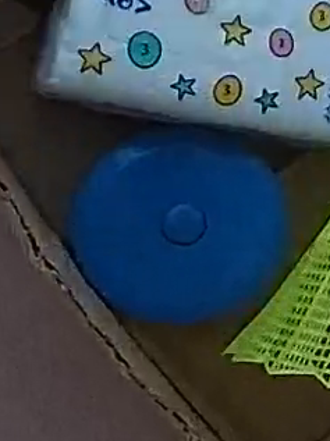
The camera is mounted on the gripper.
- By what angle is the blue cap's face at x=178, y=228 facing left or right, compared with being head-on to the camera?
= 12° right
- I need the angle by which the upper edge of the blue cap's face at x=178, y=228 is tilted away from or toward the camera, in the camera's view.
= 4° toward the camera
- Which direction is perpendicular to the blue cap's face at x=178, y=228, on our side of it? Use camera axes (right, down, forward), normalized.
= x=0.19, y=0.06, z=-0.98
